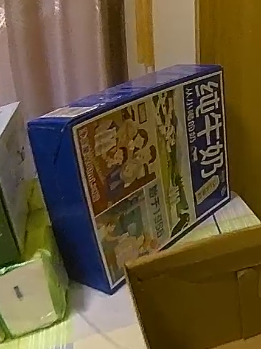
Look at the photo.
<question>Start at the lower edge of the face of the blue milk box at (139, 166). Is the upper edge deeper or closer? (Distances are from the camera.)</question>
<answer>closer</answer>
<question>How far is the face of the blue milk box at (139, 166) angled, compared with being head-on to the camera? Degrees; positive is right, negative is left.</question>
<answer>45</answer>
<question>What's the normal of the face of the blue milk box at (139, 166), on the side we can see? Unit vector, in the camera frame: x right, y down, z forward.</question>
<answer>x=0.69, y=0.12, z=-0.71</answer>
